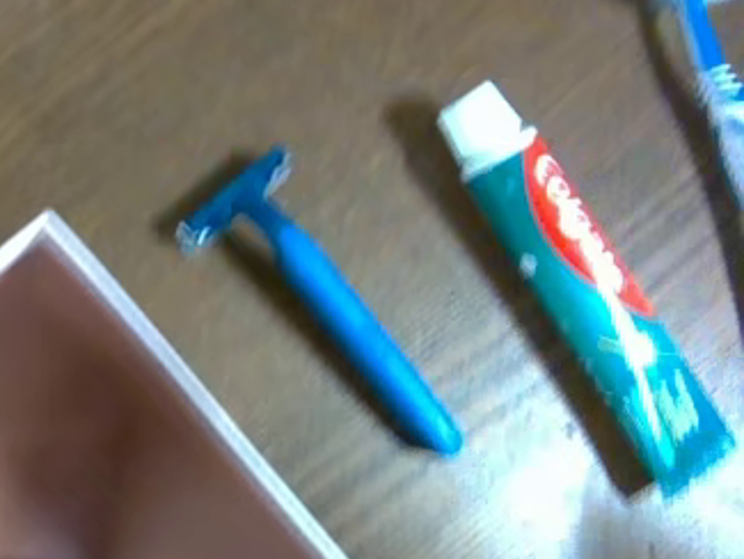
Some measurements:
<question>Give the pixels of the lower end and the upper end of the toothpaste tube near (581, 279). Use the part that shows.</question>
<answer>(713, 482) and (463, 97)</answer>
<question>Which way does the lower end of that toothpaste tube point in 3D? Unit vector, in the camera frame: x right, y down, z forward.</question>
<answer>[0.52, 0.84, 0.14]</answer>
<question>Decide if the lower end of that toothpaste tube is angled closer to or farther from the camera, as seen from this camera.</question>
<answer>farther</answer>
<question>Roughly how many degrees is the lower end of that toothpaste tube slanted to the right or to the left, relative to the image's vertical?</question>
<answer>33° right</answer>
